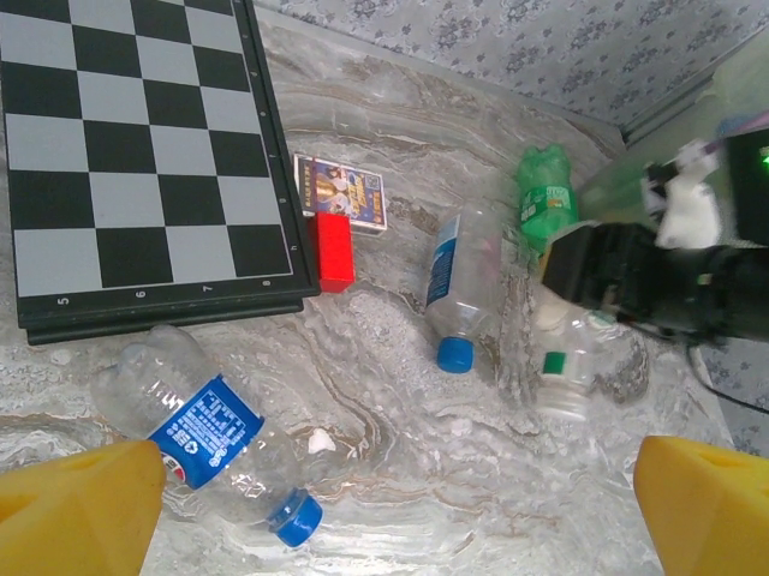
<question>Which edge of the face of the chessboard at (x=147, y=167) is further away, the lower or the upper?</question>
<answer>Upper</answer>
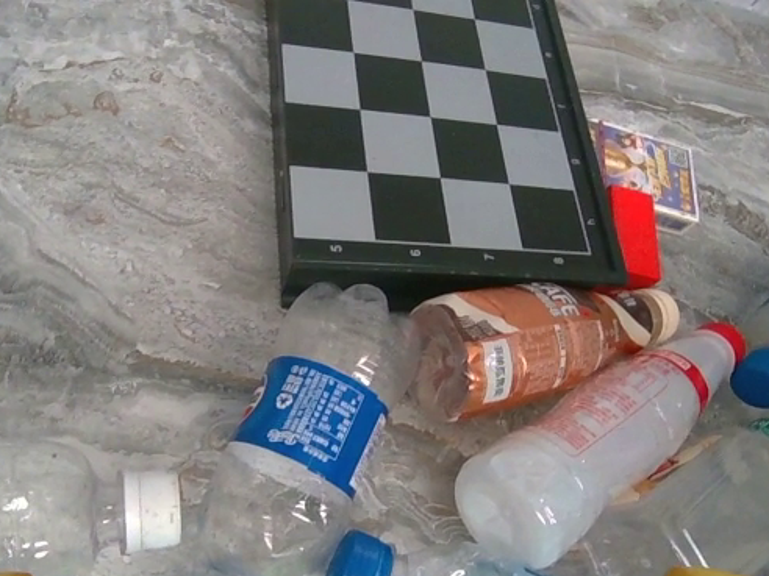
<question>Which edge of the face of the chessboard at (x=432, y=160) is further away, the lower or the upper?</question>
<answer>Upper</answer>
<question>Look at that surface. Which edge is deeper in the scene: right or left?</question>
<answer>Right</answer>
